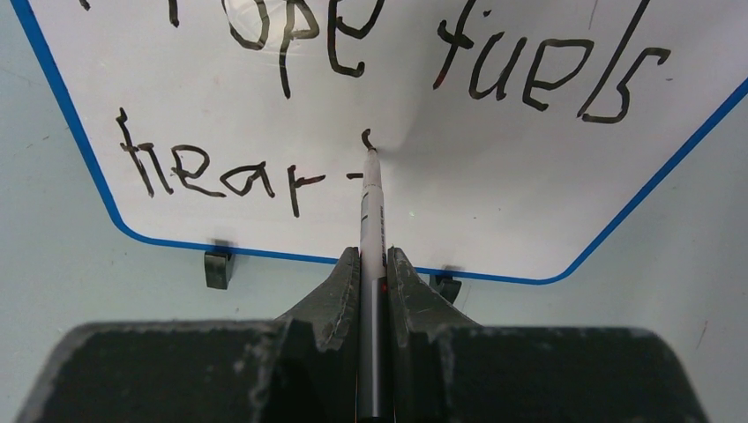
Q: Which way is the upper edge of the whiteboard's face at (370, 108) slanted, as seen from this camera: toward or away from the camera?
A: toward
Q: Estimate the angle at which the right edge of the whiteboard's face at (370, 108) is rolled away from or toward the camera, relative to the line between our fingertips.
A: 0 deg
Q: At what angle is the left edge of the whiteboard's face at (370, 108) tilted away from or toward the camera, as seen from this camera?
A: away by 1 deg
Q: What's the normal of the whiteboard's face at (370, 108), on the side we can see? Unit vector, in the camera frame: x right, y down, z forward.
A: [0.00, 0.71, -0.70]
